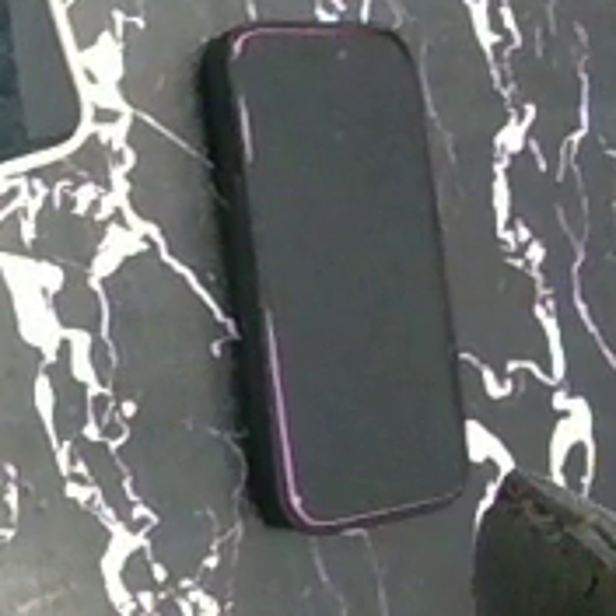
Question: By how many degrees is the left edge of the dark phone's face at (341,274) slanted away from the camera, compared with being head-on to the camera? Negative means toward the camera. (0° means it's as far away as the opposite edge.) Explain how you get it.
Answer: Normal (right, down, forward): [0.66, -0.10, -0.75]
Result: -43

